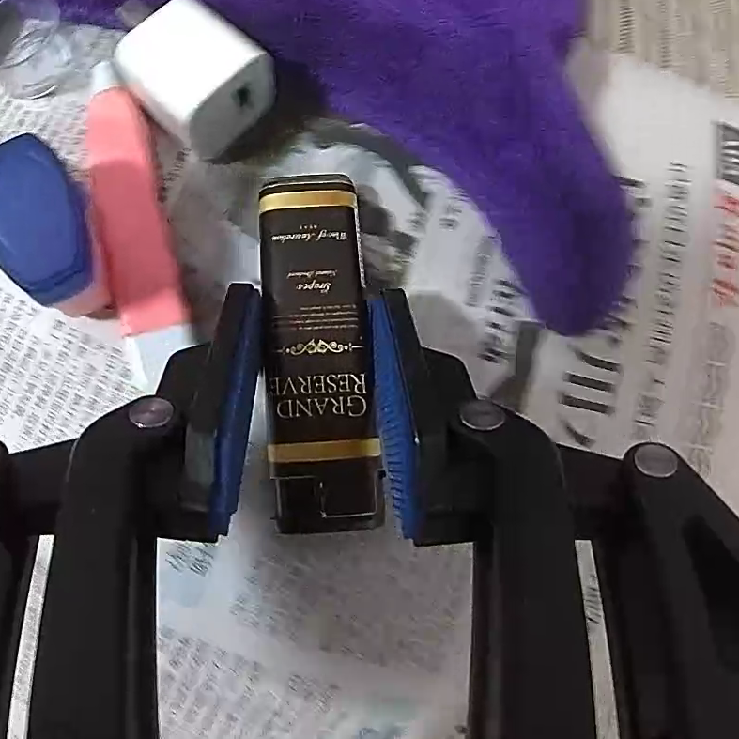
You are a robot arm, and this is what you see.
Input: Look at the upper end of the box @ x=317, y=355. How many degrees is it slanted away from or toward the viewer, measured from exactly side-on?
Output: 6 degrees away
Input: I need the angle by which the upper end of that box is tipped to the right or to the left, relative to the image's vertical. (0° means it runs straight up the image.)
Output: 3 degrees left
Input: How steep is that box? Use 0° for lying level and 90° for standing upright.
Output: 1 degree
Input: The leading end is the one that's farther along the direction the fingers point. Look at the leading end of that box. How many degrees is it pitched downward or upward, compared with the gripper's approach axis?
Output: 50 degrees up
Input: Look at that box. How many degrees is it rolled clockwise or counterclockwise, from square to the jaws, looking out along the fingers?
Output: 4 degrees CCW
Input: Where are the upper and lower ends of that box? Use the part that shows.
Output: x=308, y=175 and x=327, y=533
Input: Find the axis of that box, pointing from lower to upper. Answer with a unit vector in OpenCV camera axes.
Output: [-0.07, -1.00, 0.06]
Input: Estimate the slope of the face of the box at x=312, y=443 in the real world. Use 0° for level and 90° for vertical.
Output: 7 degrees
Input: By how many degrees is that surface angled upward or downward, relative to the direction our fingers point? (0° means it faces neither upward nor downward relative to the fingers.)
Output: 34 degrees up
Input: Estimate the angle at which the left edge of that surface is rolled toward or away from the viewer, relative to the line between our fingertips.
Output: 1 degree away
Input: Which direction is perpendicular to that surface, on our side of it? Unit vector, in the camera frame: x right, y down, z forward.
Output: [0.08, 0.04, -1.00]
